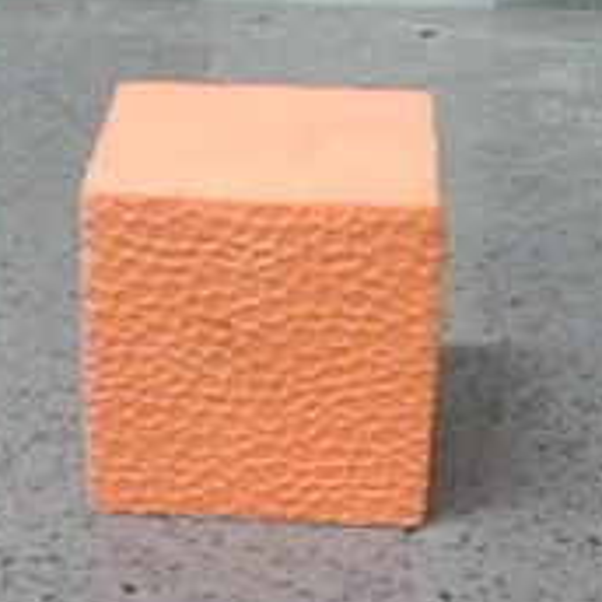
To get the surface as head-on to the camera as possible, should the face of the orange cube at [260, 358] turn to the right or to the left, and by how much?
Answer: Turn it to the right by 4 deg
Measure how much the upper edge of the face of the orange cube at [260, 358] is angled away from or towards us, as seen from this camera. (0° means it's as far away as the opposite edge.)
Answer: Towards us by 26 deg
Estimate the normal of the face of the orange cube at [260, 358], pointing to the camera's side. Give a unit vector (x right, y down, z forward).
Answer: (-0.04, 0.41, -0.91)
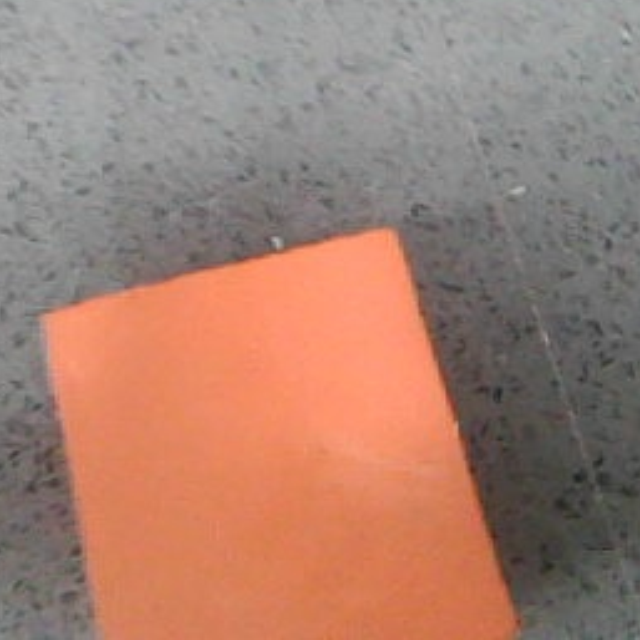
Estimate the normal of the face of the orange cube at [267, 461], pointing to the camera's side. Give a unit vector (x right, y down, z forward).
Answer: (0.12, -0.29, -0.95)
